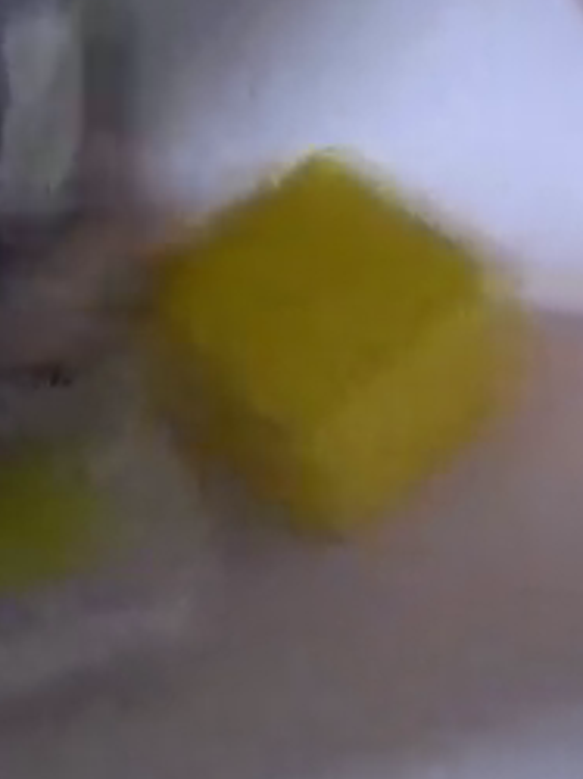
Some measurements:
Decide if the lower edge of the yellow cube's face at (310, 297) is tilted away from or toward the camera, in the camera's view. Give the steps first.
Normal (right, down, forward): x=-0.10, y=-0.47, z=-0.88
Result: toward the camera
